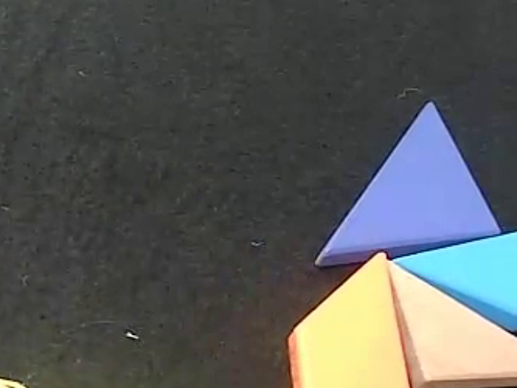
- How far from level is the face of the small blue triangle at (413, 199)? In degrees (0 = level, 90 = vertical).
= 5°
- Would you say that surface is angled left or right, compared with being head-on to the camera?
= Right
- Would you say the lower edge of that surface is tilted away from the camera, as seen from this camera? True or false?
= False
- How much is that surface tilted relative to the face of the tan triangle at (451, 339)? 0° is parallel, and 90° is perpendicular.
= 6°
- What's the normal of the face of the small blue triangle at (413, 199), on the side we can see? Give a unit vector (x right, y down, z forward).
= x=0.12, y=-0.57, z=-0.81
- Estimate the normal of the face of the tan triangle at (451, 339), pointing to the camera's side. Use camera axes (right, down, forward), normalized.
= x=0.23, y=-0.56, z=-0.79
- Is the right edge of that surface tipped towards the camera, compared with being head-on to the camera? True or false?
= False
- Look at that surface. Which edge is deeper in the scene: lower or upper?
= The upper edge
